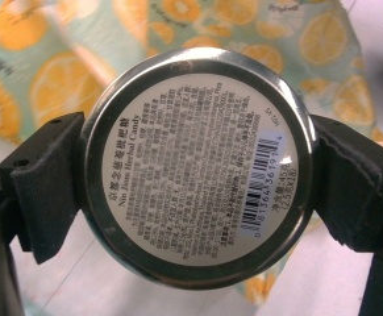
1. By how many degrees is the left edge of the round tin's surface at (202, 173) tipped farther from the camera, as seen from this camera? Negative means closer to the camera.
-7
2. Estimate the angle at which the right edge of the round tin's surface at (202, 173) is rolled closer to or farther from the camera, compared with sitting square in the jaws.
farther from the camera by 1°
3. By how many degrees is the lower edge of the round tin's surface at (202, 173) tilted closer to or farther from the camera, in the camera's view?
farther from the camera by 9°
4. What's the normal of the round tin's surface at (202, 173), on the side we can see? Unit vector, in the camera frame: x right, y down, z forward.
(0.09, 0.10, -0.99)
